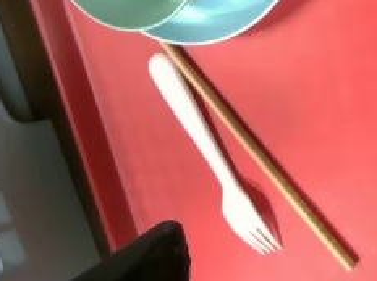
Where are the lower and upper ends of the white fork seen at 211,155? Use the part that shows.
266,257 and 156,54
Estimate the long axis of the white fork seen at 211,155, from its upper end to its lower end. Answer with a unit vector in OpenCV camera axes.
(0.47, 0.88, 0.01)
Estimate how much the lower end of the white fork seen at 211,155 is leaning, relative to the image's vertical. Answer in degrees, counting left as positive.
-29
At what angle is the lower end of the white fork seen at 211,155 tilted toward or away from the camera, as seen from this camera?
3° away from the camera
